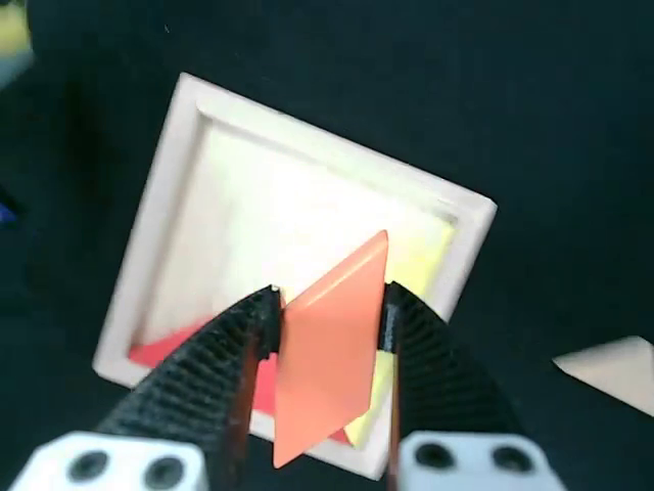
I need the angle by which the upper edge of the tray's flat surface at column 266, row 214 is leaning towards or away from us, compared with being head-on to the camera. 7° towards us
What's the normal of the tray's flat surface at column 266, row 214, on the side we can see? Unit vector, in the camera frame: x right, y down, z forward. x=-0.01, y=0.19, z=-0.98
